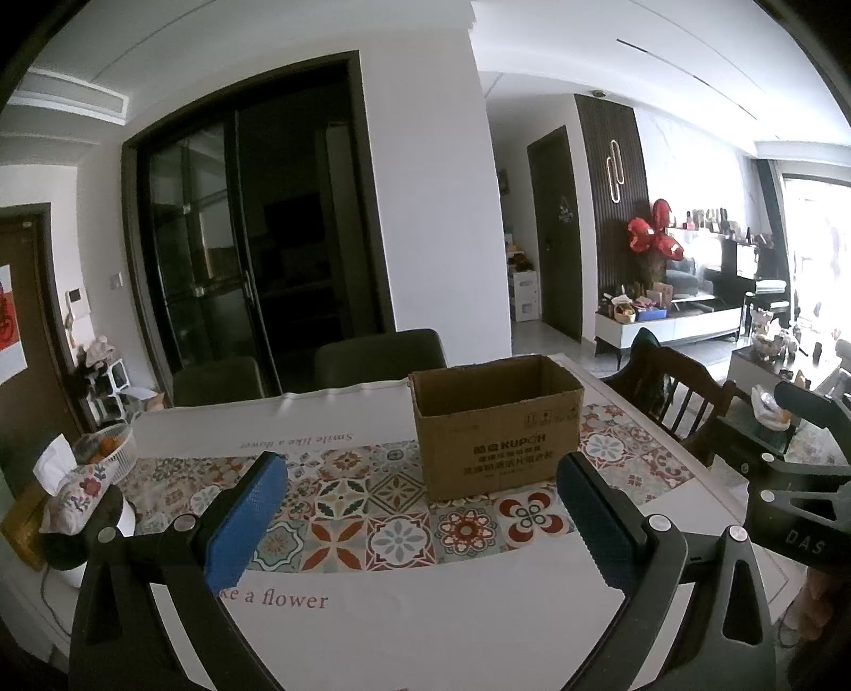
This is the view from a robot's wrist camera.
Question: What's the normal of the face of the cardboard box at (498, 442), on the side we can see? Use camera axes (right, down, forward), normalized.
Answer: (0.09, 0.32, -0.94)

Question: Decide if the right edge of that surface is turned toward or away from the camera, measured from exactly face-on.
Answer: away from the camera

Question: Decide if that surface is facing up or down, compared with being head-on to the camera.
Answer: down

